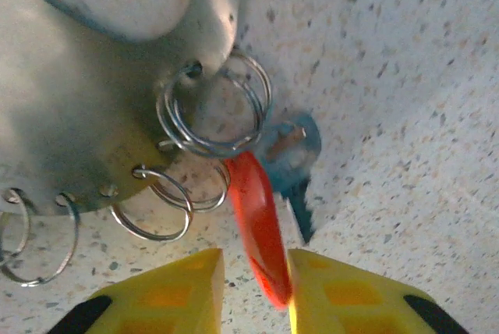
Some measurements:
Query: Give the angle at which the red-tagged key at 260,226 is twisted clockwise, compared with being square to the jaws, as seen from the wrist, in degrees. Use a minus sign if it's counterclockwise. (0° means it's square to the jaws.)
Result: -15
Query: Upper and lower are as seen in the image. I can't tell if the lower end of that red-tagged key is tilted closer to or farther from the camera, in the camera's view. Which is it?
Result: Farther
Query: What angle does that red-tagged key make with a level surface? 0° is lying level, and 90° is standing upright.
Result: 26 deg
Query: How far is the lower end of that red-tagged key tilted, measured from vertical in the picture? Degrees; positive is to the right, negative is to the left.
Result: 15
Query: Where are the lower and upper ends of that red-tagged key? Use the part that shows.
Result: 282,308 and 240,153
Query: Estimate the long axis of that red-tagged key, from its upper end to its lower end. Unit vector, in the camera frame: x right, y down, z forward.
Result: [0.26, 0.95, 0.14]
